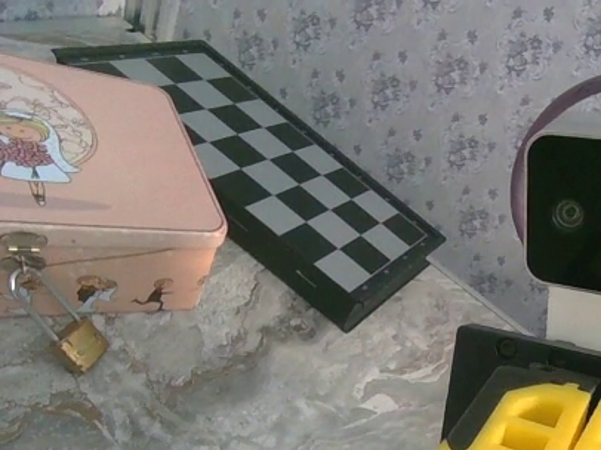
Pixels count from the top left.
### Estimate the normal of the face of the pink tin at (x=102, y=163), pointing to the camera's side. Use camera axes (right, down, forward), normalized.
x=0.34, y=-0.73, z=-0.59

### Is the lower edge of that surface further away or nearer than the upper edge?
nearer

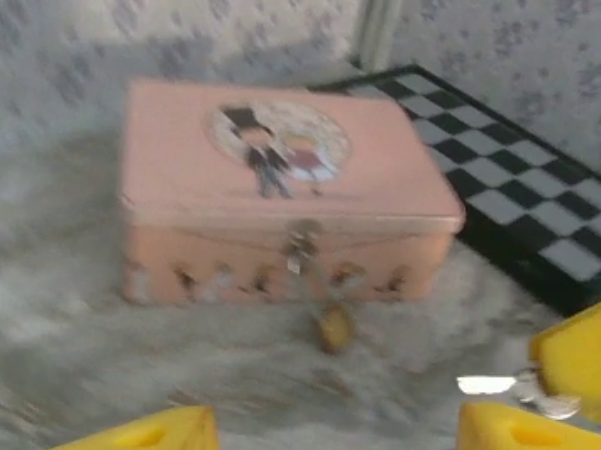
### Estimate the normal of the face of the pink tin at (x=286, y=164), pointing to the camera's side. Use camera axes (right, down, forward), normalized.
x=0.18, y=-0.77, z=-0.62

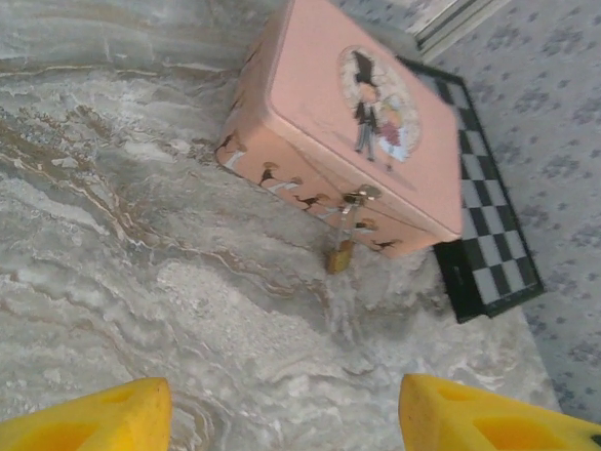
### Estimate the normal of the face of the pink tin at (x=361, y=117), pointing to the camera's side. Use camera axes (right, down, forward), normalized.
x=0.61, y=-0.33, z=-0.72

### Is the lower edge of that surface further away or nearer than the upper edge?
nearer

